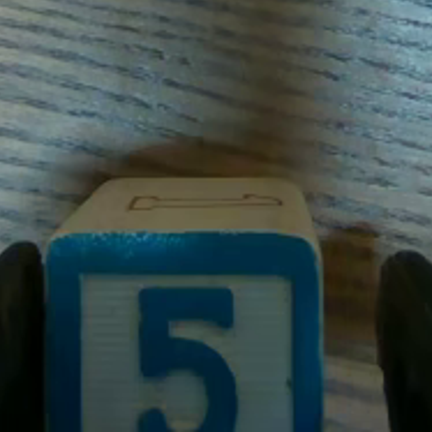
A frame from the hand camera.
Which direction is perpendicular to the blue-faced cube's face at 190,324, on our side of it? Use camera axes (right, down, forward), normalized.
x=-0.04, y=0.19, z=-0.98
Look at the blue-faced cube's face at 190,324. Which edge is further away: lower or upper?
The lower edge.
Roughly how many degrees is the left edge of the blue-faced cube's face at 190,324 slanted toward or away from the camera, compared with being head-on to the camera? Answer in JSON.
{"direction": "away", "degrees": 4}
